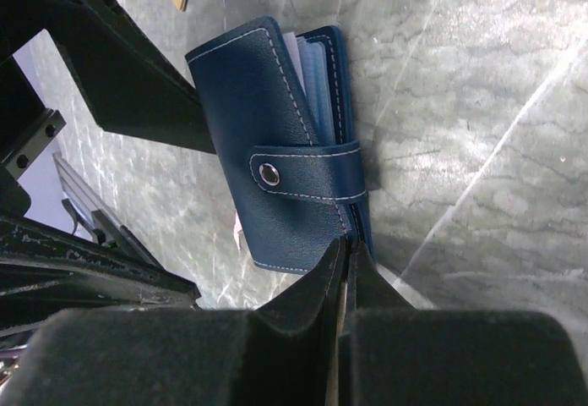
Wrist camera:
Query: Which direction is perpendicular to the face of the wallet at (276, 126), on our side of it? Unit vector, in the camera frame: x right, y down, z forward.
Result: [-0.68, 0.43, -0.59]
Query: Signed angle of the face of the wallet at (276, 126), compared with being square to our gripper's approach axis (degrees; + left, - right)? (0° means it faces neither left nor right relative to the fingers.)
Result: 35
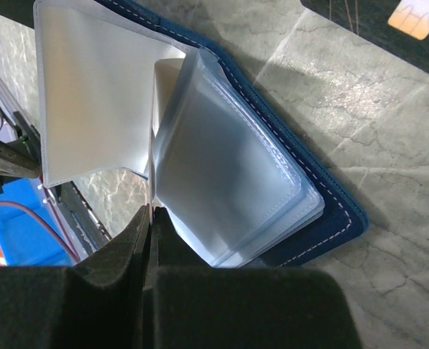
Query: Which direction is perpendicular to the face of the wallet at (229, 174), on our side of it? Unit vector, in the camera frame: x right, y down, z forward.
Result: [-0.64, 0.33, -0.70]
